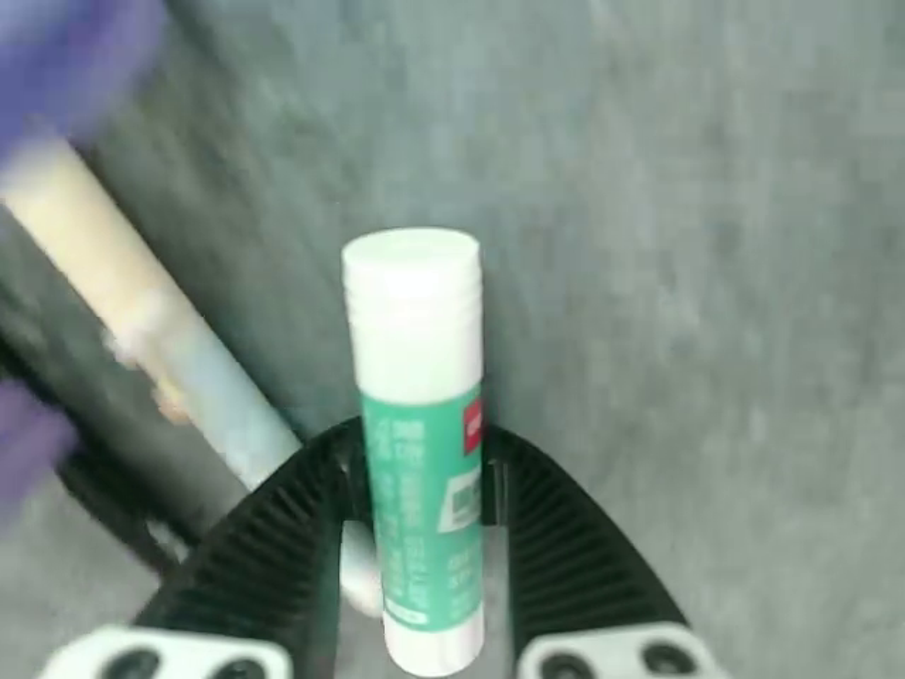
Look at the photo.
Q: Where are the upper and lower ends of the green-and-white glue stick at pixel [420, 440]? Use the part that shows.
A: [407, 228] and [434, 677]
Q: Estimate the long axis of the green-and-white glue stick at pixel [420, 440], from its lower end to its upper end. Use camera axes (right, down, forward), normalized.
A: (-0.03, -0.89, -0.46)
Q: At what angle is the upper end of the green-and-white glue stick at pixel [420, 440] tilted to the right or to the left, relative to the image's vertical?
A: left by 3°
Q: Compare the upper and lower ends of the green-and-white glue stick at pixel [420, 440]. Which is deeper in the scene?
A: lower
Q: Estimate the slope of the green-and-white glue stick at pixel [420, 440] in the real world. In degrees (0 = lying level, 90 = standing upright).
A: 3°
